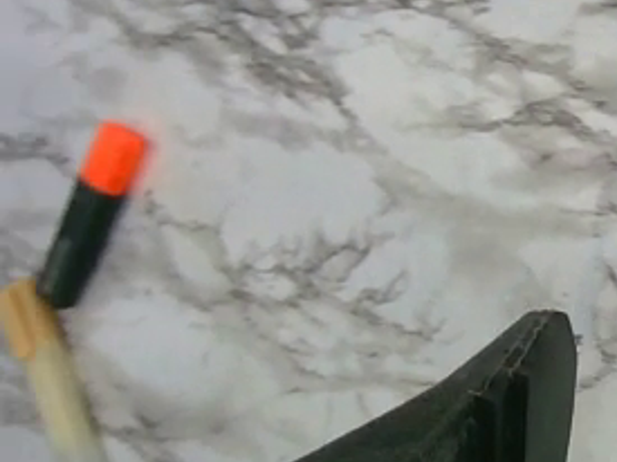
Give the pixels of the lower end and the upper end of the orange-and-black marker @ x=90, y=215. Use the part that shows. x=51, y=307 and x=128, y=127
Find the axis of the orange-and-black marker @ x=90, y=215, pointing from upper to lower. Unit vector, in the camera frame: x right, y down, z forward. (-0.37, 0.87, 0.31)
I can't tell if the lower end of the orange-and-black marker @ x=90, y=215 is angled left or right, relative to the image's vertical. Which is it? Left
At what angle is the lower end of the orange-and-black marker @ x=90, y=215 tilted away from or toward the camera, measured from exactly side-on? 22 deg away
